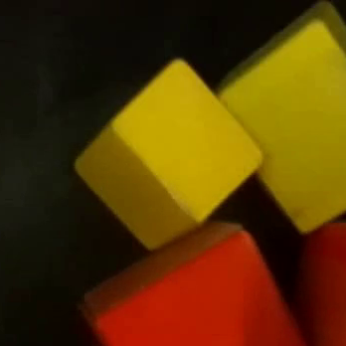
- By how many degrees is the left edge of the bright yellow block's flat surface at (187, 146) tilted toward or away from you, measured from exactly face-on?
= 17° toward me
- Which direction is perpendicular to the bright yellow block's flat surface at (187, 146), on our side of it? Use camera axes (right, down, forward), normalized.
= x=0.28, y=-0.07, z=-0.96
